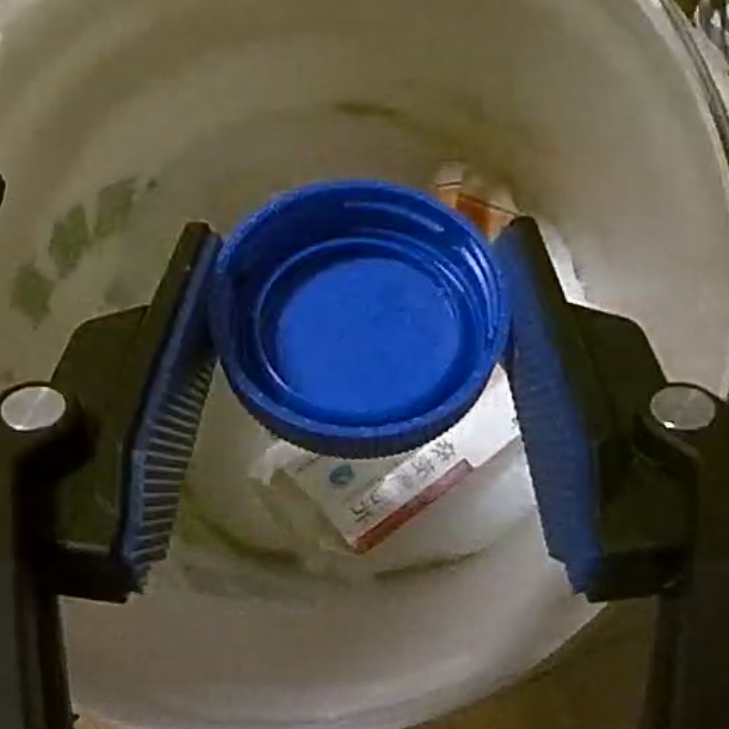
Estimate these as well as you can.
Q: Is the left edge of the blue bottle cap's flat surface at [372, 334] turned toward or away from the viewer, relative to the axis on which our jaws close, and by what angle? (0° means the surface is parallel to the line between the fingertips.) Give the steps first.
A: Normal (right, down, forward): (-0.04, -0.33, -0.94)
Line between the fingertips: (1.00, 0.00, 0.01)
Result: 3° away
